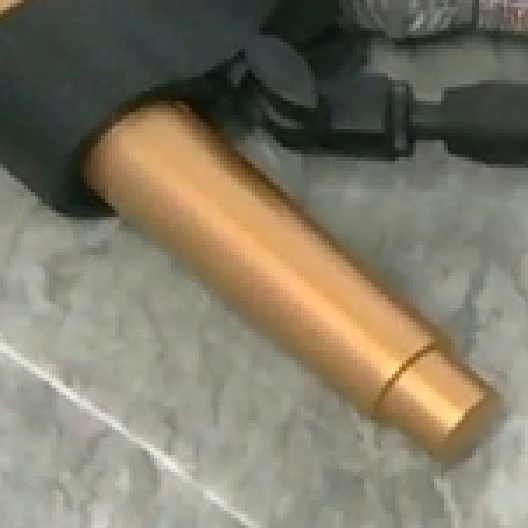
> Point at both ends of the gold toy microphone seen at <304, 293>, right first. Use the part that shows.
<480, 439> and <107, 130>
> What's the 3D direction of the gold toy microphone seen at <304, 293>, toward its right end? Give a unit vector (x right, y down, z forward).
(0.67, 0.62, -0.41)
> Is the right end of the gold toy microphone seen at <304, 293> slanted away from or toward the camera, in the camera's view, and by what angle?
23° toward the camera
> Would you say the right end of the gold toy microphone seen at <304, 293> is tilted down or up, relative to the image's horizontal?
Down
